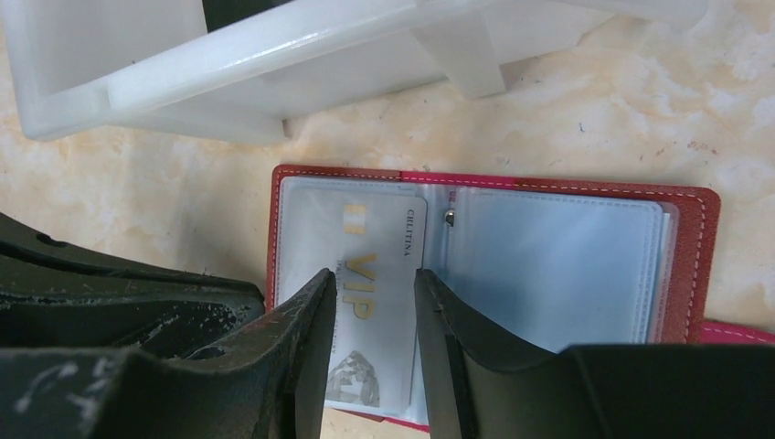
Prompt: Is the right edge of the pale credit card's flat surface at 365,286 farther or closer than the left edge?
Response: closer

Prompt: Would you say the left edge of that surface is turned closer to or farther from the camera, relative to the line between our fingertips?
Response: farther from the camera

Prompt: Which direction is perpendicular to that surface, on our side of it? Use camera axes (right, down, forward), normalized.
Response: [-0.32, 0.06, -0.94]

